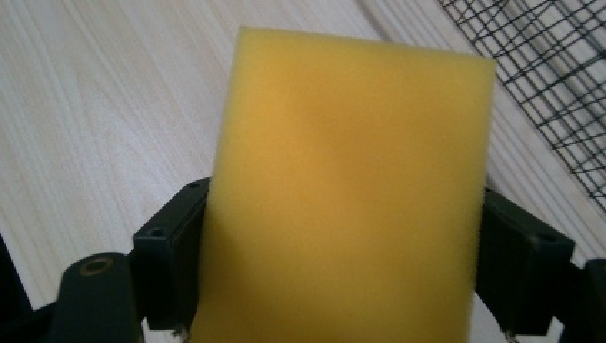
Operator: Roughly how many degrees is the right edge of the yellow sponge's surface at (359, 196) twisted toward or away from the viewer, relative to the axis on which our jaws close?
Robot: 2° toward the viewer
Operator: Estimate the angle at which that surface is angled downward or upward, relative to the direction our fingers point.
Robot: 20° upward
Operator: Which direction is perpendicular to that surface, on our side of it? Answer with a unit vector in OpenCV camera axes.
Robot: [-0.03, -0.06, -1.00]
